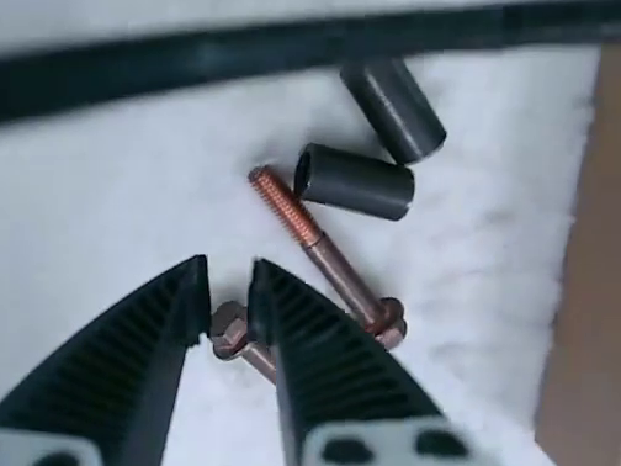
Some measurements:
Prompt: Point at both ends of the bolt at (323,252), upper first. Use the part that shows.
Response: (254,168) and (398,343)

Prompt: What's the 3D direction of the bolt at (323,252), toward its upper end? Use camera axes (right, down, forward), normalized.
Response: [-0.59, -0.72, -0.37]

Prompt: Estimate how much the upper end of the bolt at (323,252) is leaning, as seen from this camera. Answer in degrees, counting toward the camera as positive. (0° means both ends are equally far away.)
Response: 25

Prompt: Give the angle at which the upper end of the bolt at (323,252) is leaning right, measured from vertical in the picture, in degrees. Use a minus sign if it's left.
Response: -39

